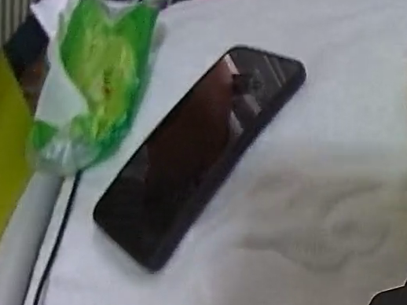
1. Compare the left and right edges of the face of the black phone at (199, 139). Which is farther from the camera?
left
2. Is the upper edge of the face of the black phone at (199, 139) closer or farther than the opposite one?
farther
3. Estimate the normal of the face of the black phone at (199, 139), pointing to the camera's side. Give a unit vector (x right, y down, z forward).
(-0.41, -0.63, -0.66)
